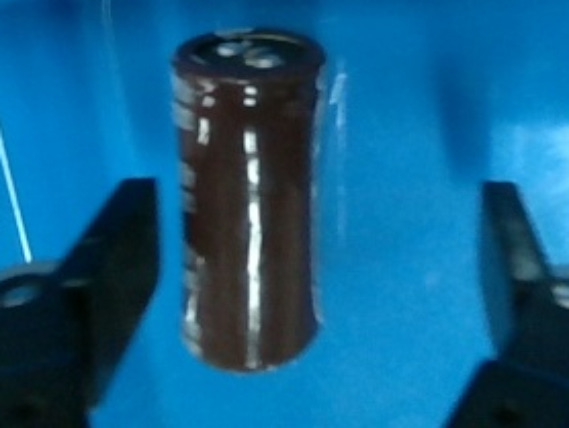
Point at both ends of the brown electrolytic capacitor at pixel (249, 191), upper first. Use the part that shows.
(253, 28) and (243, 373)
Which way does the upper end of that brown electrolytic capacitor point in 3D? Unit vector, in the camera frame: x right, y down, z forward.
[0.02, -0.88, -0.48]
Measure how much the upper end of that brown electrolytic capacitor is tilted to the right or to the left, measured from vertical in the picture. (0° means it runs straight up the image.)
To the right by 2 deg
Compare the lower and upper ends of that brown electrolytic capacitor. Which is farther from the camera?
The lower end
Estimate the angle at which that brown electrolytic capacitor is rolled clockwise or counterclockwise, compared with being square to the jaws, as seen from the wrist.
Clockwise by 4 deg
